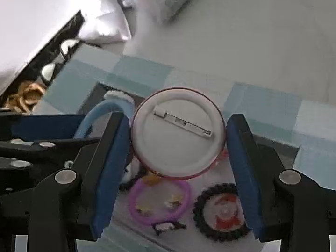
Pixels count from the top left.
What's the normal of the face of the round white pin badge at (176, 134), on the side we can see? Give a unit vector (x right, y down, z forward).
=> [-0.01, -0.17, -0.98]
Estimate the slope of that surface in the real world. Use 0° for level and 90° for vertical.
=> 23 degrees
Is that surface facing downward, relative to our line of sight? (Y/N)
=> N
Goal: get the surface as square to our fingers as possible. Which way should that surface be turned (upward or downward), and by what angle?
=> Turn it 41 degrees downward
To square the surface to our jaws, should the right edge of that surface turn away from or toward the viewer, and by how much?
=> Turn it 1 degree toward the viewer
